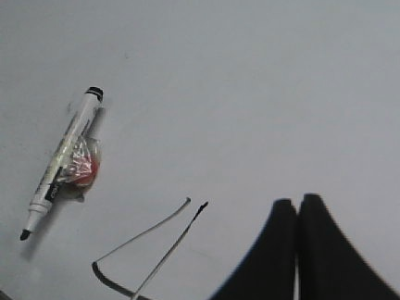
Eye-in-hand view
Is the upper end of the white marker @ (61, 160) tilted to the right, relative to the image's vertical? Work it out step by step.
Ends: upper (96, 87); lower (23, 240)
Result: Yes

